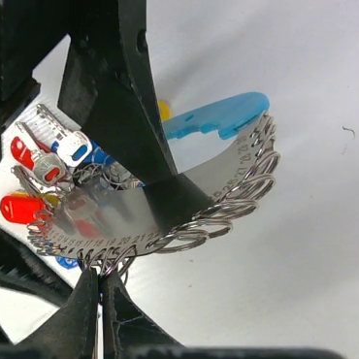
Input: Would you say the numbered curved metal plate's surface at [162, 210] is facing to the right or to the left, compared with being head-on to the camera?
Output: left
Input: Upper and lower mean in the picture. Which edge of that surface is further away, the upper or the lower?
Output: upper
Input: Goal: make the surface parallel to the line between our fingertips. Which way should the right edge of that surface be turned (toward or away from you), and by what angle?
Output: turn it away from me by 32 degrees
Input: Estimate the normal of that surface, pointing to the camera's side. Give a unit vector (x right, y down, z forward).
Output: (-0.44, -0.80, -0.41)
